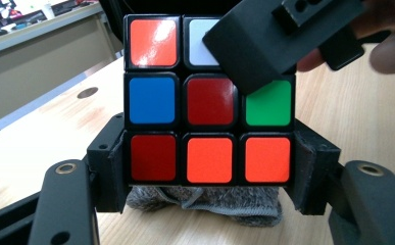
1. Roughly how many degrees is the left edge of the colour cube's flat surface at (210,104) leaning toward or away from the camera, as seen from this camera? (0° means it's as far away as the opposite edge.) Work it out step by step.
Normal (right, down, forward): x=0.06, y=0.07, z=-1.00
Result: Toward by 7°
